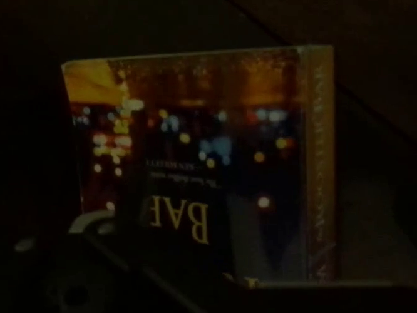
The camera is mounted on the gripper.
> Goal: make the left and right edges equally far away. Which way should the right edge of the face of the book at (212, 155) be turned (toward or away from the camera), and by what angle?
turn it away from the camera by 28 degrees
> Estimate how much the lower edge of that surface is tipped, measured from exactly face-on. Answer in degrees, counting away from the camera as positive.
15
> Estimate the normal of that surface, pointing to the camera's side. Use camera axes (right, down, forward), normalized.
(-0.46, 0.24, -0.86)
